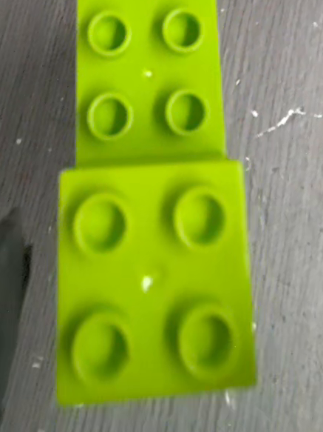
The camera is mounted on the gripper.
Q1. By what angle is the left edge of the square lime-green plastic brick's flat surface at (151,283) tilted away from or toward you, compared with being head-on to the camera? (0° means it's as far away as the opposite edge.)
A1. 0°.

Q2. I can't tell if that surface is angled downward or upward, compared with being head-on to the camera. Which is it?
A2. Downward.

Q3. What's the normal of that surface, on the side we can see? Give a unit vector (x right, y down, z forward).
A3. [0.02, 0.11, -0.99]

